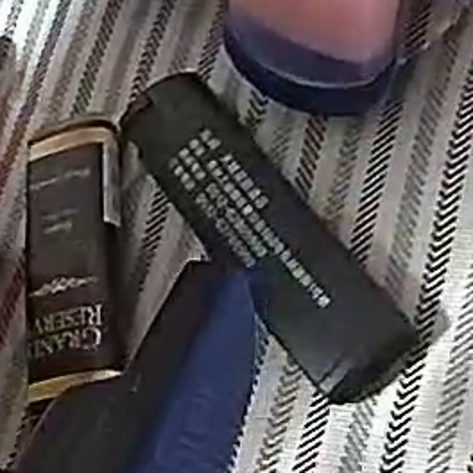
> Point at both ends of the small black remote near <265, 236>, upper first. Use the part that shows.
<147, 87> and <388, 381>
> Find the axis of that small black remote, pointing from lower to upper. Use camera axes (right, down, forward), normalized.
x=-0.53, y=-0.66, z=0.53
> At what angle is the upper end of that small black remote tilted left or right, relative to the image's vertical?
left by 39 degrees
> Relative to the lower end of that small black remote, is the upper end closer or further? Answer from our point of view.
further
